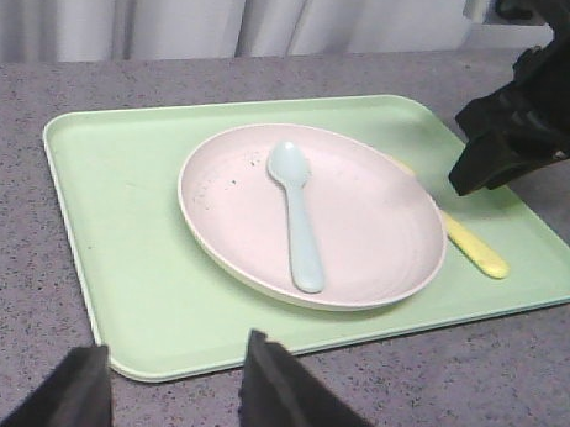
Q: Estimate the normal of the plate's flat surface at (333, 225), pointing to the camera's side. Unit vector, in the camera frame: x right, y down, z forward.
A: [0.23, -0.74, -0.64]
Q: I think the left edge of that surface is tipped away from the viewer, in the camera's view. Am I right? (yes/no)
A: No.
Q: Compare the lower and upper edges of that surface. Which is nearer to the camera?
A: The lower edge.
